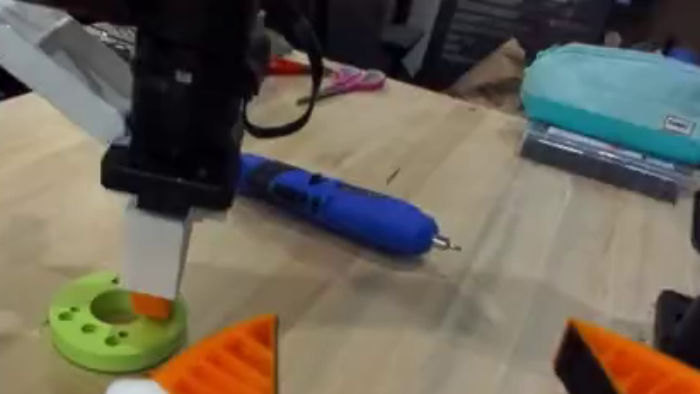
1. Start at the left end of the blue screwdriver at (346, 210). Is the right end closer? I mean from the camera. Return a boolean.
true
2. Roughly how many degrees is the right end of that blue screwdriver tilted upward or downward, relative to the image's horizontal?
down by 20°
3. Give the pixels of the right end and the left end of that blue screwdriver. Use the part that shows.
(458, 251) and (237, 170)
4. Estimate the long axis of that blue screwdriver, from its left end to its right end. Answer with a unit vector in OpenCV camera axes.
(0.90, 0.33, -0.30)
